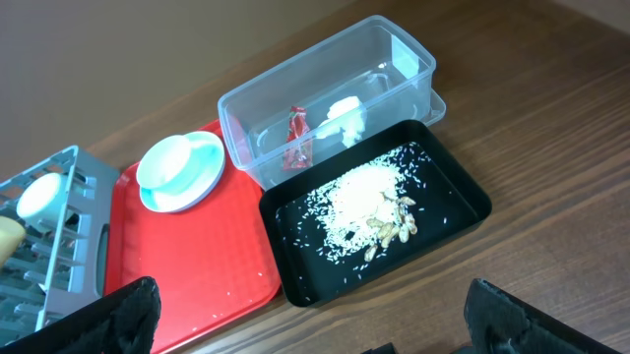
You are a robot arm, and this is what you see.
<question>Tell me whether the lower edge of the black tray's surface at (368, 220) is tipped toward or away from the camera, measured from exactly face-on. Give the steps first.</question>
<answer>Normal (right, down, forward): (-0.31, -0.53, -0.79)
Result: toward</answer>
